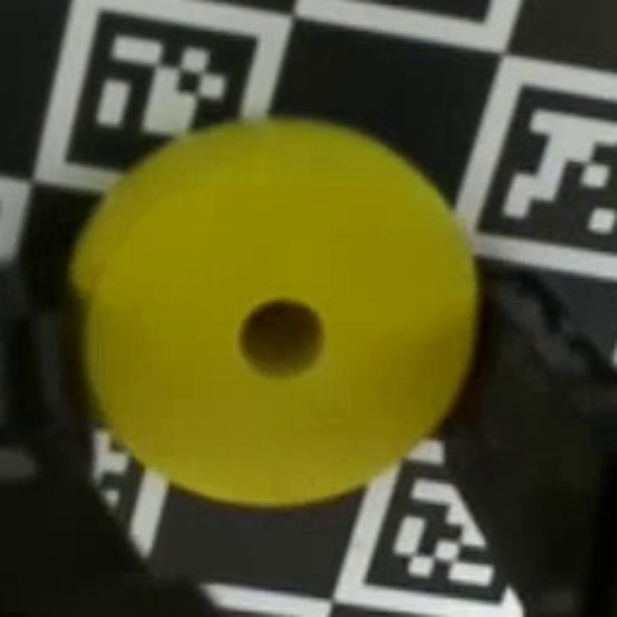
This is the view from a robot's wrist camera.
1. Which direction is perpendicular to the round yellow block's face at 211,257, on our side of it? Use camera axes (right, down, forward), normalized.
(0.22, 0.35, -0.91)
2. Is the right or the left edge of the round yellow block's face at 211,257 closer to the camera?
Left.
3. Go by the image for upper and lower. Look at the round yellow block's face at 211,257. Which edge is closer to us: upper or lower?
Upper.
